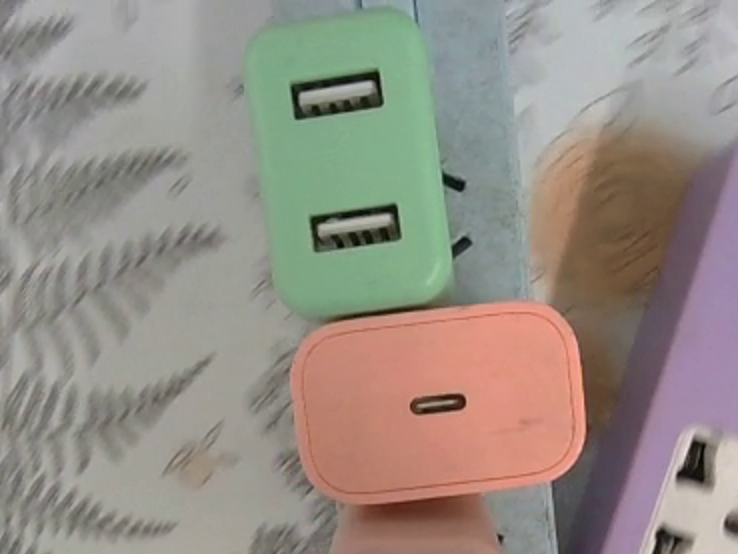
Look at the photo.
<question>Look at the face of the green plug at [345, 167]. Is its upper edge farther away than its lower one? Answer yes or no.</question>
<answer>Yes.</answer>
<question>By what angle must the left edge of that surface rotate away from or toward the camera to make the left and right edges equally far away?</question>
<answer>Turn it toward the camera by 7°.</answer>
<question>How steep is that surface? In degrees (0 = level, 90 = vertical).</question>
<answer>1°.</answer>
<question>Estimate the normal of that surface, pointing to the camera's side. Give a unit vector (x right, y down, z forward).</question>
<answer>x=-0.09, y=-0.09, z=-0.99</answer>
